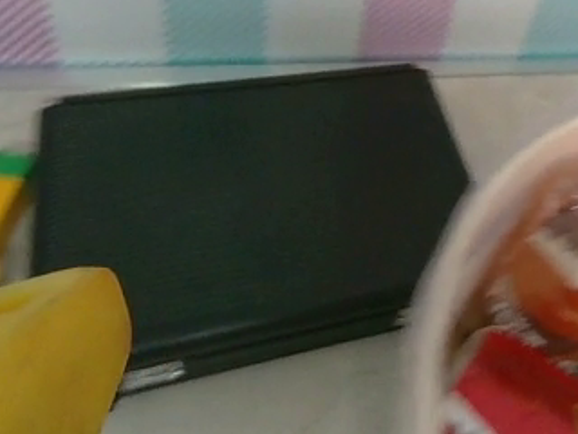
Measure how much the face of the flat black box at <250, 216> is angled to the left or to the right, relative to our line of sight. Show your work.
Normal (right, down, forward): [0.04, -0.52, -0.86]
Result: 0°
